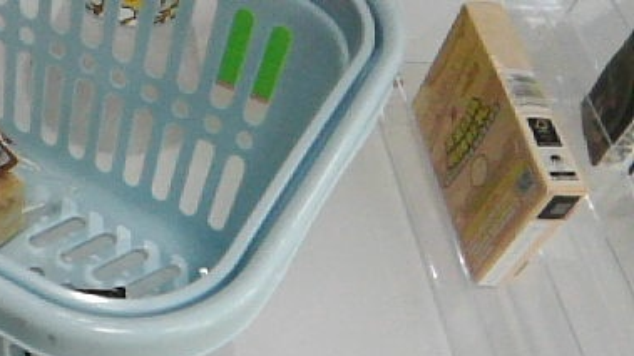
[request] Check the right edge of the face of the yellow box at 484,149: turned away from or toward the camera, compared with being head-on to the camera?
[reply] Toward the camera.
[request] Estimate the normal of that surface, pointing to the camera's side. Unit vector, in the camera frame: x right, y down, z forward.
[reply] [-0.93, -0.03, -0.37]
